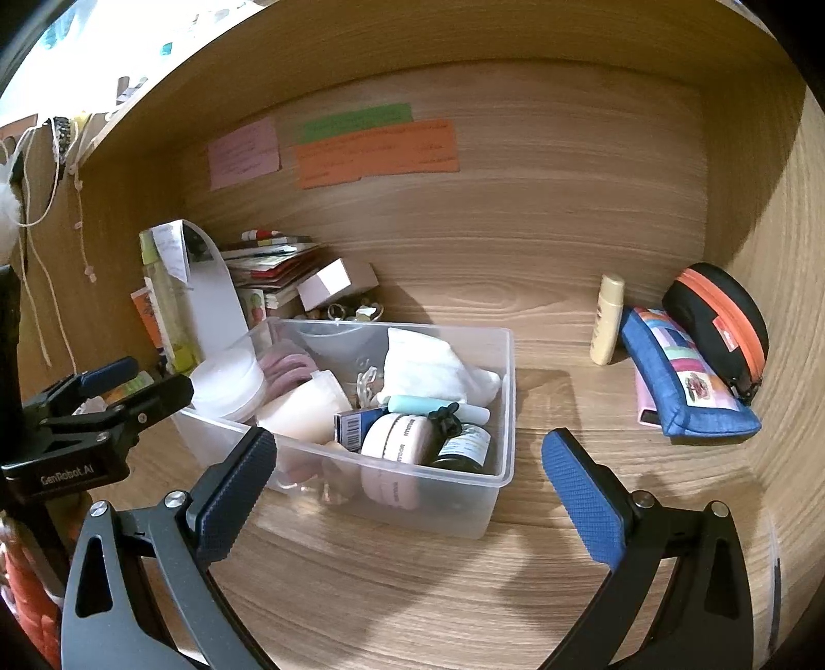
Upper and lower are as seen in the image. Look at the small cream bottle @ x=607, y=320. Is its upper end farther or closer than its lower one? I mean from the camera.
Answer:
closer
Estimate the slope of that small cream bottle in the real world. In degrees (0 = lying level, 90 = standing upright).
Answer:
89°
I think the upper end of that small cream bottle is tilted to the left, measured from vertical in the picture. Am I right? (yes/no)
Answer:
no
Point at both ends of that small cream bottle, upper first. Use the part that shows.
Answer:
x=615, y=275 and x=598, y=364
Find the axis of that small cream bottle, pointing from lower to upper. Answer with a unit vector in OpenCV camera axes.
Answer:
x=-0.09, y=-0.88, z=-0.47
